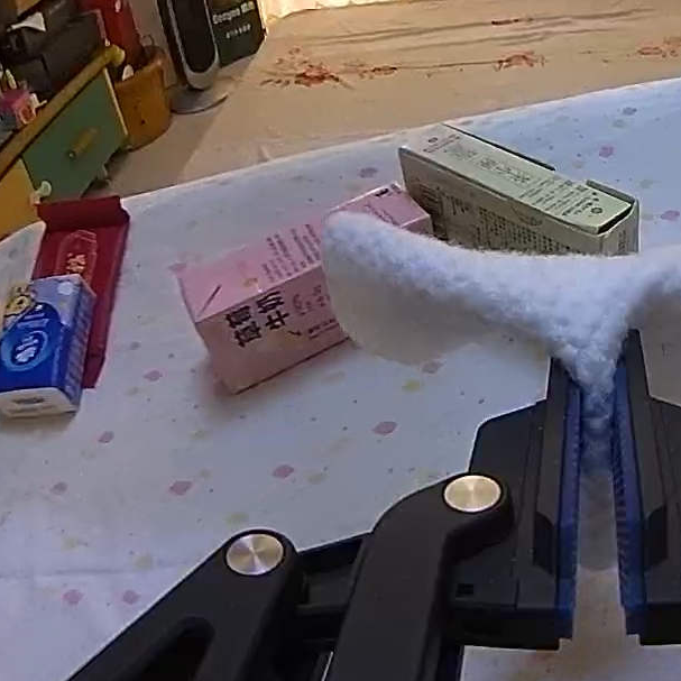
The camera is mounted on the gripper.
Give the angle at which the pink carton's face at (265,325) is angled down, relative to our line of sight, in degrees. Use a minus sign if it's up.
33
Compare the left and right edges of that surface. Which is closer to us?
The left edge
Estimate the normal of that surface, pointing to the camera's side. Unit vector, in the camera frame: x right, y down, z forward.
[0.37, 0.53, -0.76]
